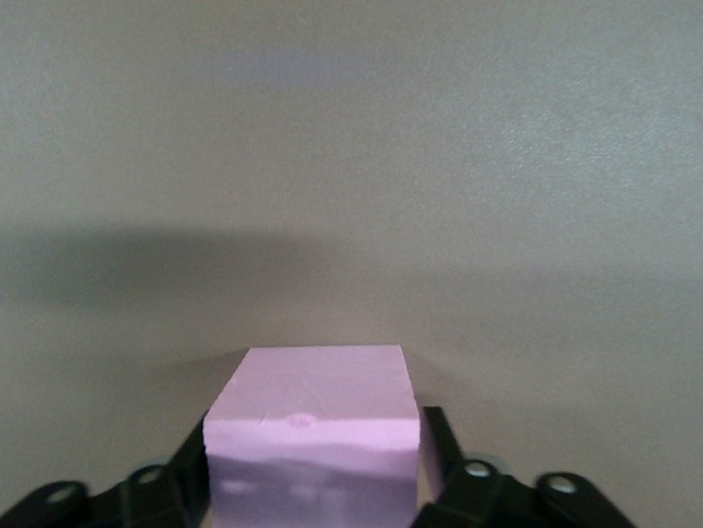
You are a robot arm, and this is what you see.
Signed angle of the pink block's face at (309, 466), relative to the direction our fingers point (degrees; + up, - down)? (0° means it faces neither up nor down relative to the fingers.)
-3
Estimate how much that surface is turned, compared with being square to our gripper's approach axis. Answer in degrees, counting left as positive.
1
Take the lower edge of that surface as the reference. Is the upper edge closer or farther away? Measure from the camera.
closer
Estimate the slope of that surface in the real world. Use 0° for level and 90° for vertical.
1°
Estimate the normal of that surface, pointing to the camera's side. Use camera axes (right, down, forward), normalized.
[-0.02, 0.17, -0.99]
